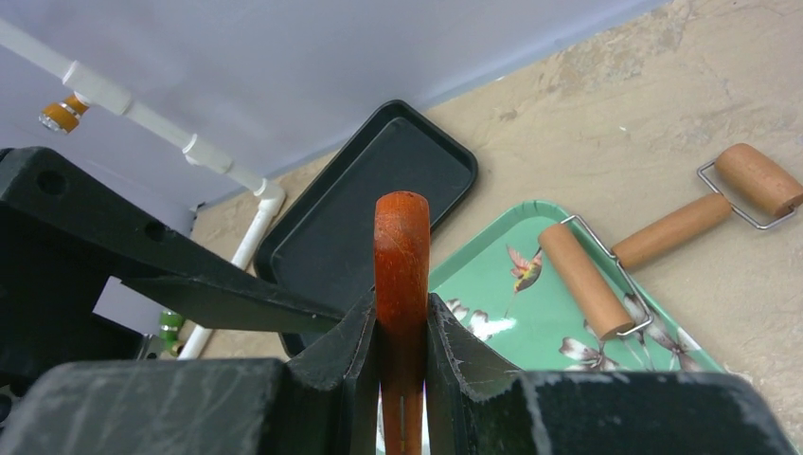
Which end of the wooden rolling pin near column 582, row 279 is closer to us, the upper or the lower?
lower
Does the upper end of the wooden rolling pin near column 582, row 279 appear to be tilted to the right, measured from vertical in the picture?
nope
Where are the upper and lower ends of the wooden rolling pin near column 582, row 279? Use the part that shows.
column 548, row 227 and column 618, row 334
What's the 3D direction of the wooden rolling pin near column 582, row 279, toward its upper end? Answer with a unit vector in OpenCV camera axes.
(-0.28, -0.74, 0.61)
